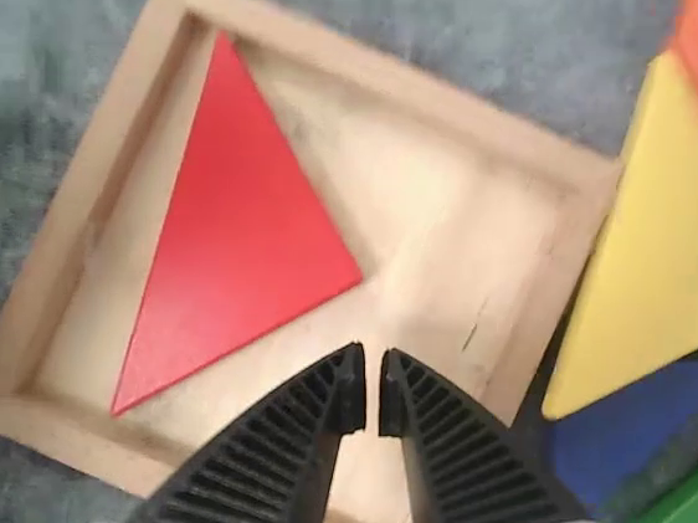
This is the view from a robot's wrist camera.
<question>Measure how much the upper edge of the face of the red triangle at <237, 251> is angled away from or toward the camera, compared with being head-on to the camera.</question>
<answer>Away by 3 degrees.</answer>
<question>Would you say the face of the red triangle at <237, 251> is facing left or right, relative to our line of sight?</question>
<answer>Left.</answer>
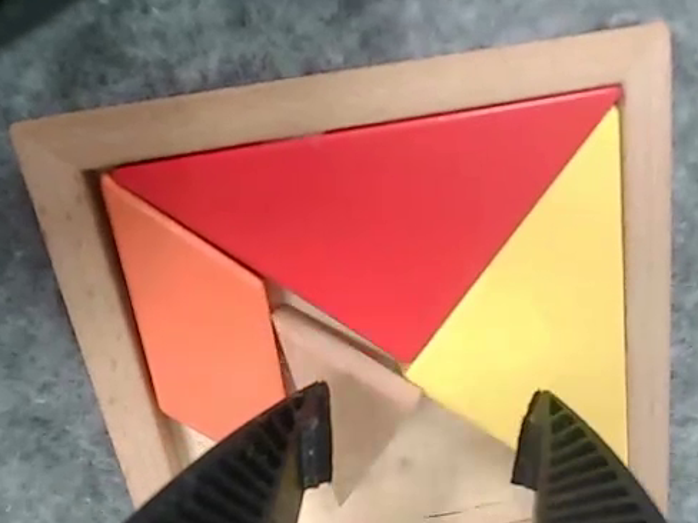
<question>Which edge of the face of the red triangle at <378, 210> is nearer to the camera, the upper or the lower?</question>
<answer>Upper.</answer>
